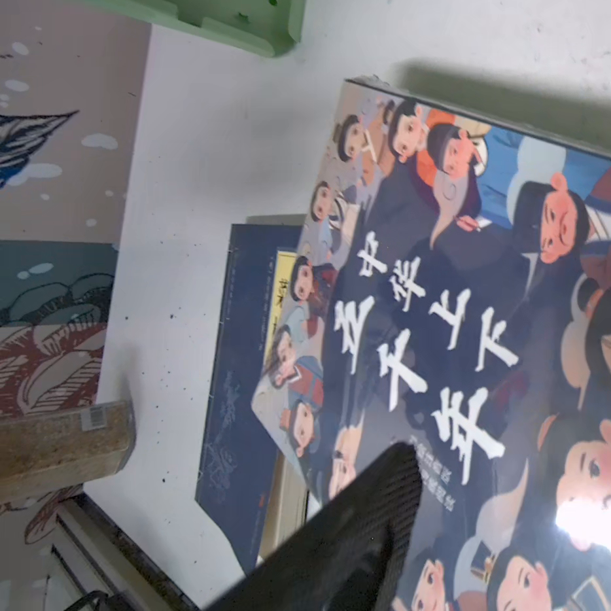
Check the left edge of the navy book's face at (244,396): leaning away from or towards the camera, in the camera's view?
Away.
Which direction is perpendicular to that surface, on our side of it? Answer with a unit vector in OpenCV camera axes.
x=-0.93, y=-0.02, z=-0.37
